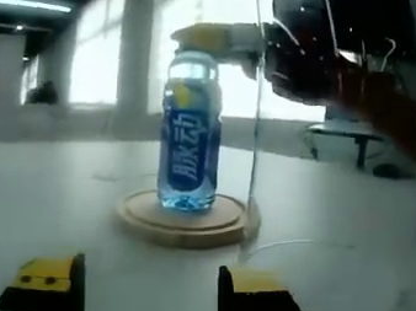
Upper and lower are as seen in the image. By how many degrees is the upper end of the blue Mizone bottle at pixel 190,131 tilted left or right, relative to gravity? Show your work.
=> Ends: upper 194,51; lower 184,211
Axis, lower to upper (right, down, forward): (0.07, -0.99, -0.15)
Up: (0.07, -0.99, -0.13)
Result: 0 degrees
